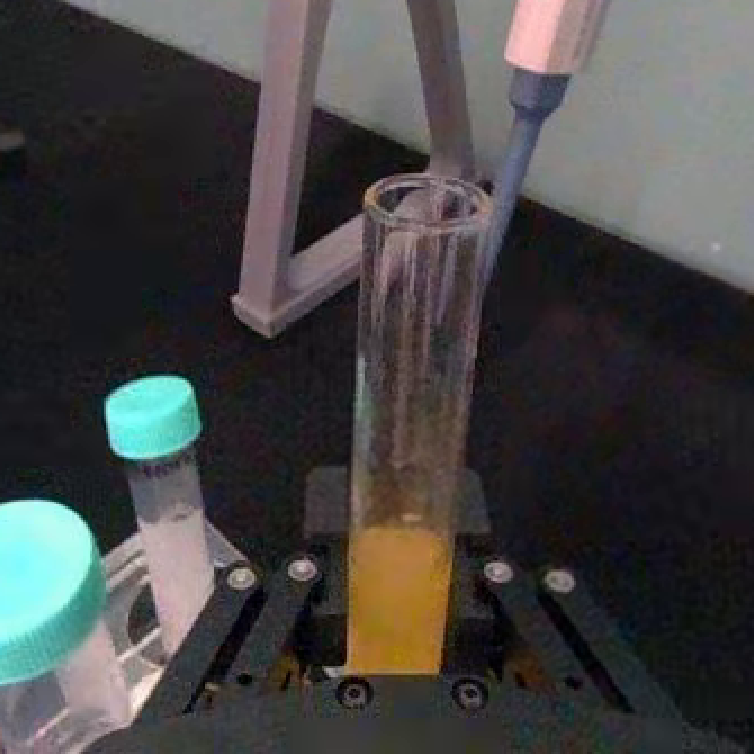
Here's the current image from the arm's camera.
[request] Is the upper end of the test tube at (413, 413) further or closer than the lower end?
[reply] closer
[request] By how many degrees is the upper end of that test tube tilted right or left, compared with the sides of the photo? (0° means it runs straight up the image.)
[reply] 4° right
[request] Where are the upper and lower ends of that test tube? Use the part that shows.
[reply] (431, 176) and (392, 676)
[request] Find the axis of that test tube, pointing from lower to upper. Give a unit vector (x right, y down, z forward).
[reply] x=0.05, y=-0.83, z=-0.56
